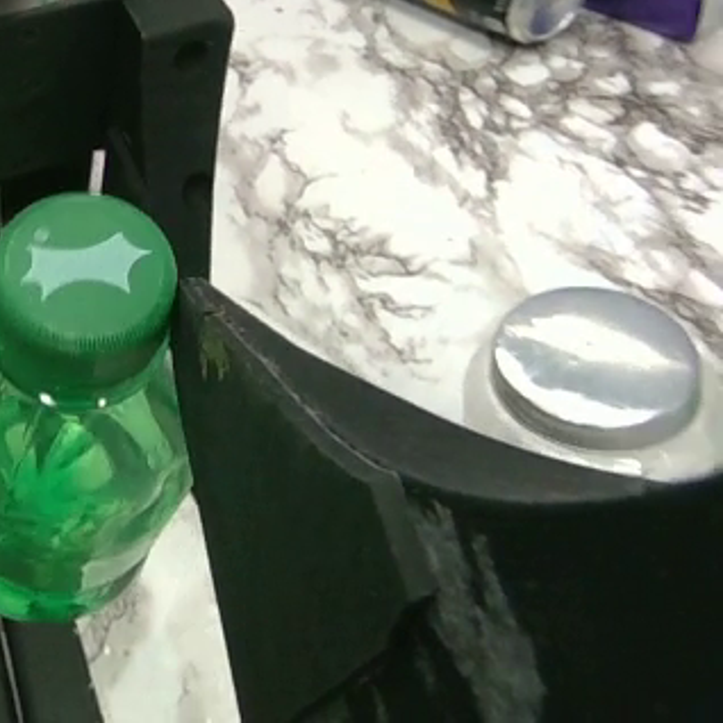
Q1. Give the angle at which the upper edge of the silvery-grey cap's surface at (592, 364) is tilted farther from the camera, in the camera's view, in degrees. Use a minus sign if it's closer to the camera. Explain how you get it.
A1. Normal (right, down, forward): (-0.11, -0.55, -0.83)
Result: 34

